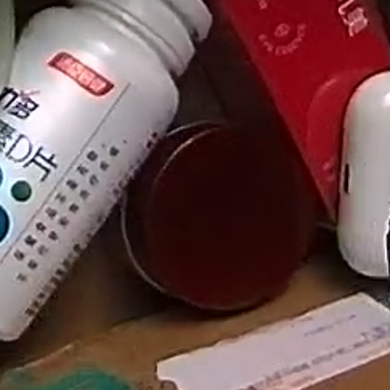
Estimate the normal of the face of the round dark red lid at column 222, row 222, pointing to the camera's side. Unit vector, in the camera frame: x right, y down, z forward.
(0.38, 0.13, -0.91)
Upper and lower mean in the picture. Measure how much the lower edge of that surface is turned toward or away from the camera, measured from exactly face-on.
Away from the camera by 10°
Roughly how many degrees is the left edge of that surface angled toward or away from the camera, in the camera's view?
Toward the camera by 24°
